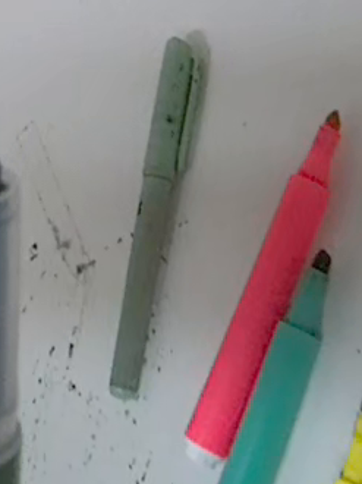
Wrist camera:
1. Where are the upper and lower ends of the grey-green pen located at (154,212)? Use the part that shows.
(187,38) and (120,396)
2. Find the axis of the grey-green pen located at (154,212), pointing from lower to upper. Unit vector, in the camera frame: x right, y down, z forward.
[0.20, -0.97, 0.15]
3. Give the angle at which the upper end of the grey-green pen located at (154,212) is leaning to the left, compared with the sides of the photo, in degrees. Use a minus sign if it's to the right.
-11
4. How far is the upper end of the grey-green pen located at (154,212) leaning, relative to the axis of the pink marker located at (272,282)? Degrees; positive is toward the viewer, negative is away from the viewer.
-7
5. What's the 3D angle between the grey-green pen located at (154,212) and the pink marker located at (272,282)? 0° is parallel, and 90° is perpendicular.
15°.
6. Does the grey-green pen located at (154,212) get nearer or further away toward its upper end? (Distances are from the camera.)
Further away.
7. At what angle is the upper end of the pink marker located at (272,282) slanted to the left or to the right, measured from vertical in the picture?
Right by 22°.
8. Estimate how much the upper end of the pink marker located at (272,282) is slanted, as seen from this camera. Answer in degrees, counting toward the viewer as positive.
-2
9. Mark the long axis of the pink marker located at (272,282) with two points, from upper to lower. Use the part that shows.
(340,114) and (200,458)
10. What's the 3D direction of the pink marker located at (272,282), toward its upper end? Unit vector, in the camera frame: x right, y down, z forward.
[0.43, -0.90, 0.03]
